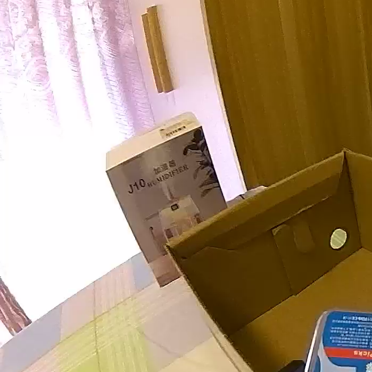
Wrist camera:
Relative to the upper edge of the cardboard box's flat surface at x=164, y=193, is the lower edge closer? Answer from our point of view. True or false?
False.
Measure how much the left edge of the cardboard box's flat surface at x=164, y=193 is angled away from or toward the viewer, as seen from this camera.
Toward by 6°.
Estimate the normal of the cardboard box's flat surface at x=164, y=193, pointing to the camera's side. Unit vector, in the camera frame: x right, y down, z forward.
x=0.15, y=0.27, z=-0.95
